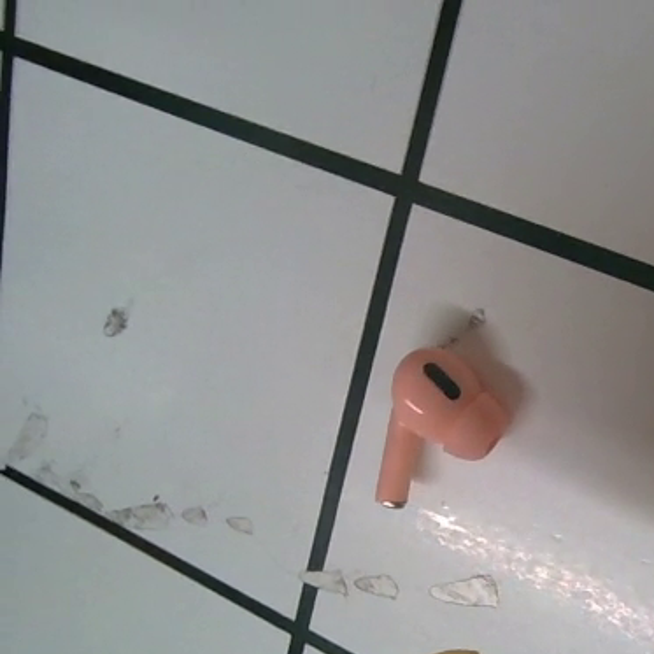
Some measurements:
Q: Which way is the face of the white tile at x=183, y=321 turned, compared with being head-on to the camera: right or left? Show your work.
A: Normal (right, down, forward): [-0.59, 0.09, -0.80]
Result: left
